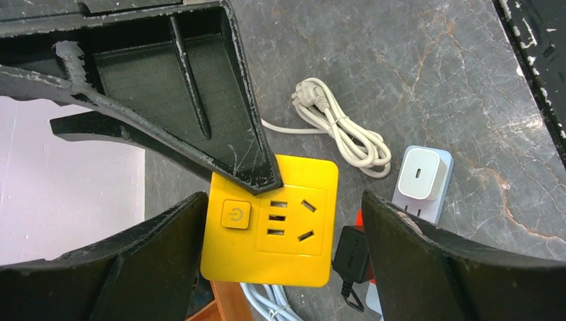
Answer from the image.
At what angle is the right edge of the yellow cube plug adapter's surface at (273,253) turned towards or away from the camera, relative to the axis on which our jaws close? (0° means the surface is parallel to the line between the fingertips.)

Away from the camera by 10 deg.

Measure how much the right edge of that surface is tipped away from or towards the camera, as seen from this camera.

Away from the camera by 7 deg.

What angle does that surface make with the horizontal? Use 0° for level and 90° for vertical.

47 deg.

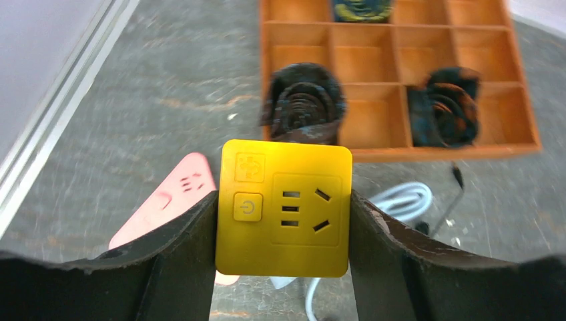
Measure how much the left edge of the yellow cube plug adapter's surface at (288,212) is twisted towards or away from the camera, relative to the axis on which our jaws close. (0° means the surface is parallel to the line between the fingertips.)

Towards the camera by 3 deg.

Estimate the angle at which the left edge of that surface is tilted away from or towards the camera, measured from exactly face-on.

Towards the camera by 3 deg.

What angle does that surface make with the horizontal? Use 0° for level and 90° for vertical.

8 deg.

